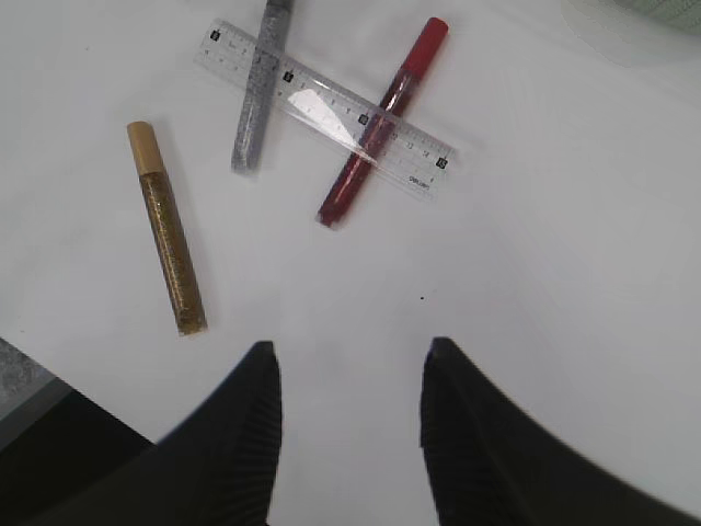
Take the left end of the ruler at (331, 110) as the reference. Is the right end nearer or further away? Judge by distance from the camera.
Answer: Nearer
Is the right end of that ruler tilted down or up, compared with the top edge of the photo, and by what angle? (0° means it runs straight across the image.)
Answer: 31° down
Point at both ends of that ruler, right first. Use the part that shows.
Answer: (444, 179) and (206, 34)
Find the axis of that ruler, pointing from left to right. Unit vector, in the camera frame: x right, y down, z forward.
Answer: (0.84, 0.54, -0.10)
